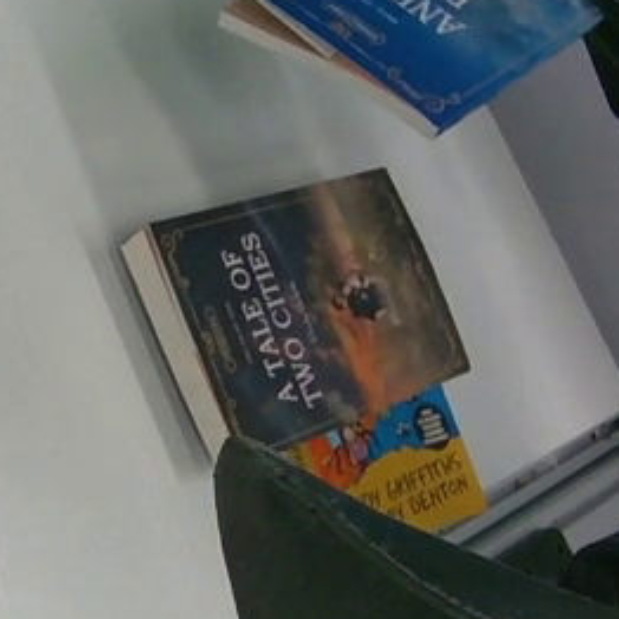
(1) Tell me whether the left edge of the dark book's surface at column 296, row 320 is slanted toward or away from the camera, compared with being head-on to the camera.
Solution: toward
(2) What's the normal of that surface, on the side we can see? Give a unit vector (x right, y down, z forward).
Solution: x=0.68, y=-0.28, z=-0.68
